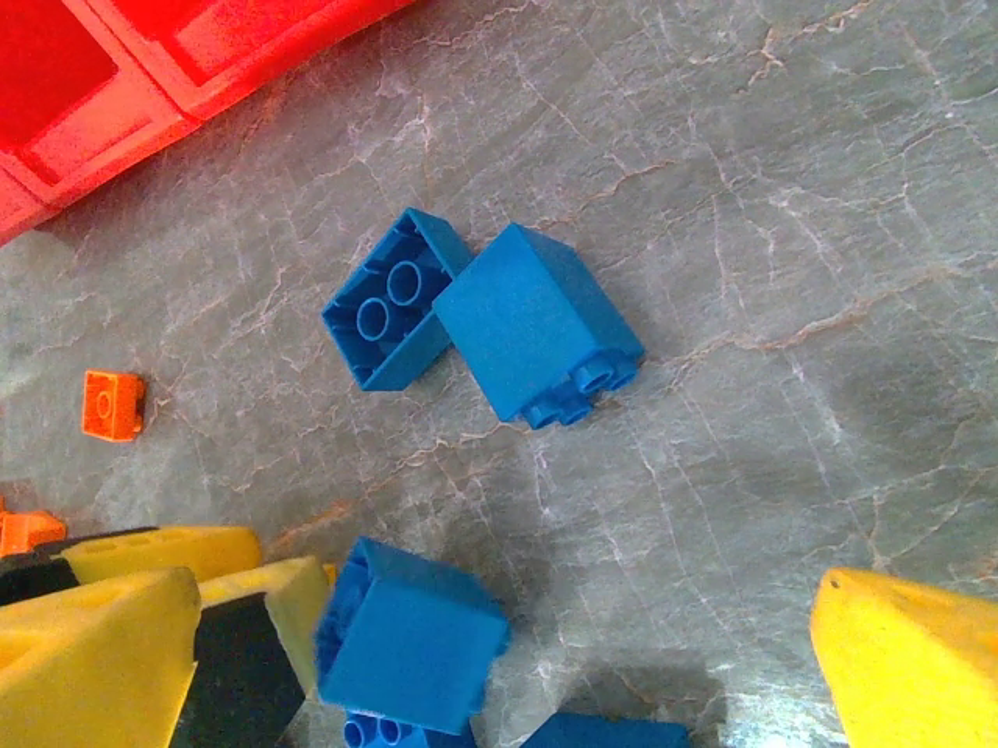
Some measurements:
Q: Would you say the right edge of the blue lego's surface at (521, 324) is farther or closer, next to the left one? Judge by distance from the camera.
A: closer
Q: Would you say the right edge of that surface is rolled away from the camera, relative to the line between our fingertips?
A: no
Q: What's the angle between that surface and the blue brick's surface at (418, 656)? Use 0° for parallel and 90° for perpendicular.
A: 52°
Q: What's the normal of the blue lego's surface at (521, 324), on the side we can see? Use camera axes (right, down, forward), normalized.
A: [-0.54, -0.01, -0.84]
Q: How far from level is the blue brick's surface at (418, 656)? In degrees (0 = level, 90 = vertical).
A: 52°
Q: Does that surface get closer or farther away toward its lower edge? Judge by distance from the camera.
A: farther away
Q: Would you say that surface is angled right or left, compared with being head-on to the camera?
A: right
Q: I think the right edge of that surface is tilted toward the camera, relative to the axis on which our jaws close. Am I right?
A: no
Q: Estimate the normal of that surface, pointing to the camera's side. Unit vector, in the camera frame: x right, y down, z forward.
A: [0.32, 0.12, -0.94]
